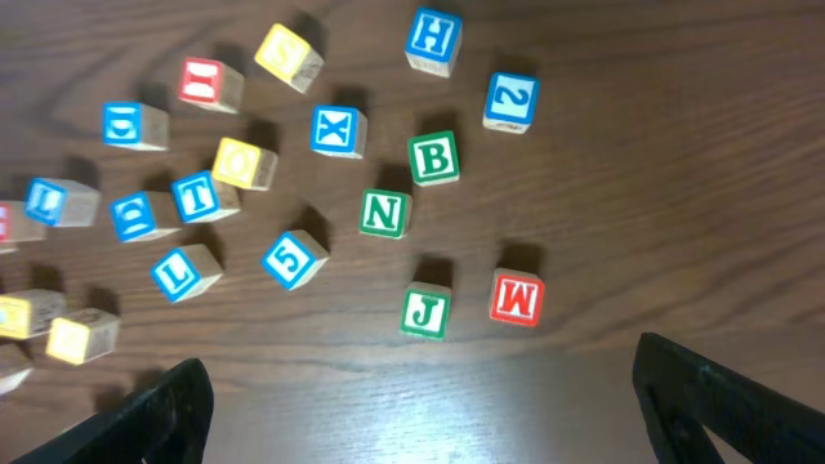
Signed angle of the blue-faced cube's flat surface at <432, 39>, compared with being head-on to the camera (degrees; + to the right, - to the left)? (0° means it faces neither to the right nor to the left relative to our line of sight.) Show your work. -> Normal (right, down, forward): x=-0.16, y=-0.01, z=-0.99
Result: -7
